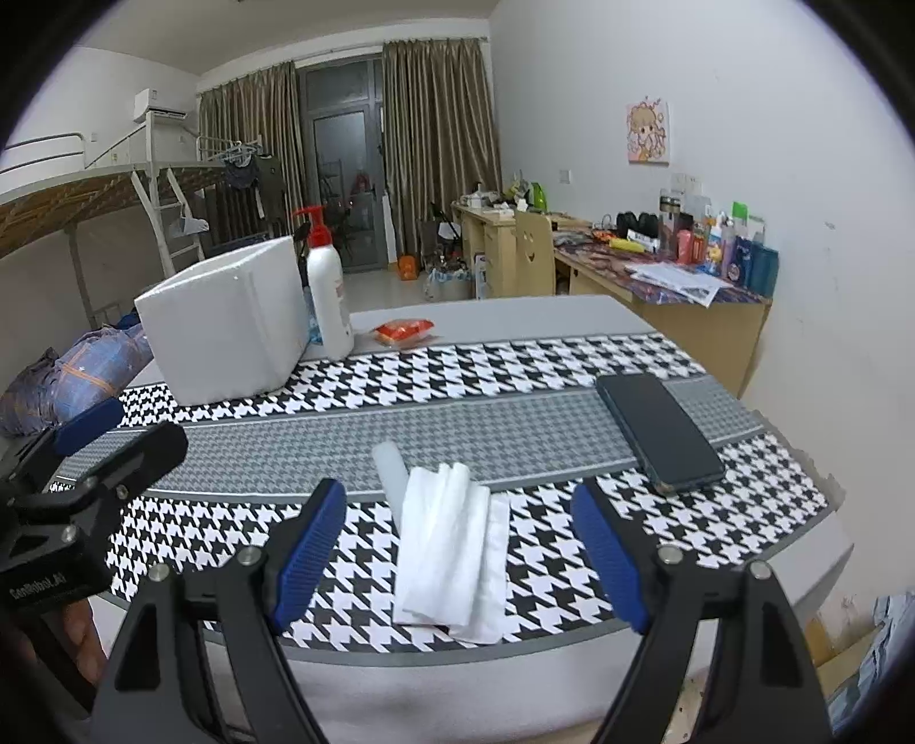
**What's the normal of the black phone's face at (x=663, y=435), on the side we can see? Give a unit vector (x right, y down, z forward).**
[-0.06, -0.85, -0.52]

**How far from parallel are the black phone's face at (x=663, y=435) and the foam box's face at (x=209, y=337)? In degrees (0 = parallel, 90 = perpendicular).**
88°

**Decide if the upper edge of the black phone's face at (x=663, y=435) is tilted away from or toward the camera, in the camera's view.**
Away

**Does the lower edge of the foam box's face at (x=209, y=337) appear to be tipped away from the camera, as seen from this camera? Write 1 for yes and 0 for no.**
1

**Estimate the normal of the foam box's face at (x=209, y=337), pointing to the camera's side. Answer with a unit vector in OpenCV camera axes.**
[0.14, 0.54, -0.83]

